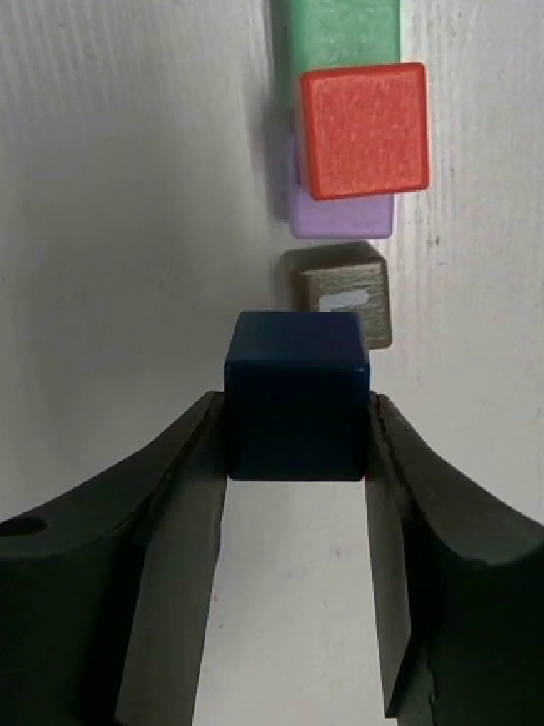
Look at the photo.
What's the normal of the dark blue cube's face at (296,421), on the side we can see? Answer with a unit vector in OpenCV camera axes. [-0.05, 0.37, -0.93]
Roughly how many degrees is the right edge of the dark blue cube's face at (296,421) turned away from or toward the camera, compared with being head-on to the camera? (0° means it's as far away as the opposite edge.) 1 degree toward the camera
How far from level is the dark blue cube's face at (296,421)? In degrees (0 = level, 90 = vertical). 5 degrees
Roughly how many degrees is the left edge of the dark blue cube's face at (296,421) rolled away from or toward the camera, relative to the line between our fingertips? 2 degrees toward the camera
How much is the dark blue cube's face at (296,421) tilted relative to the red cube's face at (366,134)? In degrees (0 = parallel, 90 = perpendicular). 7 degrees
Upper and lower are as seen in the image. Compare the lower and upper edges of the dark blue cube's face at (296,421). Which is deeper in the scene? the lower edge
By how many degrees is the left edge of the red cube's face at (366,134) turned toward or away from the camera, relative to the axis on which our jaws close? 7 degrees toward the camera
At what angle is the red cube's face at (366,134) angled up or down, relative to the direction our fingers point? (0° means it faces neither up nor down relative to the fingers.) 36 degrees up
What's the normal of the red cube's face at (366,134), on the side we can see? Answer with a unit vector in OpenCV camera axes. [0.05, 0.30, -0.95]
